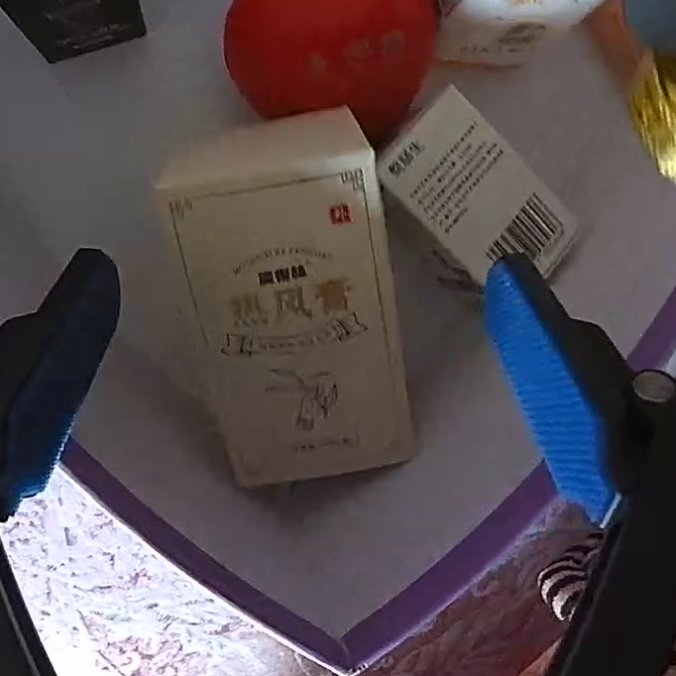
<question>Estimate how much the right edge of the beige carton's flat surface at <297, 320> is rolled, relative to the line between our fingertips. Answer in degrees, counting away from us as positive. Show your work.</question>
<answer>Normal (right, down, forward): [0.11, 0.51, -0.85]
Line between the fingertips: [1.00, -0.01, 0.08]
Result: 2</answer>
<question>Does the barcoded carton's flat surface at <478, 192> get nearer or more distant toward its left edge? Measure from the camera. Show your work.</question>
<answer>Normal (right, down, forward): [0.25, 0.14, -0.96]
Result: Nearer.</answer>
